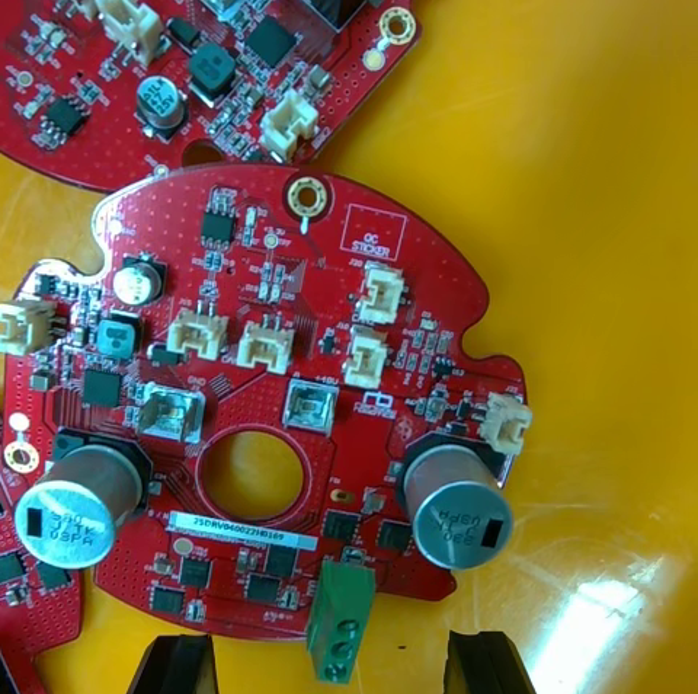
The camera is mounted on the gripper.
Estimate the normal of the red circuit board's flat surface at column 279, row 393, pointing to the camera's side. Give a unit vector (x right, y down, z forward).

(0.05, 0.26, -0.96)

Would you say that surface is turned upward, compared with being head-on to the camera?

No

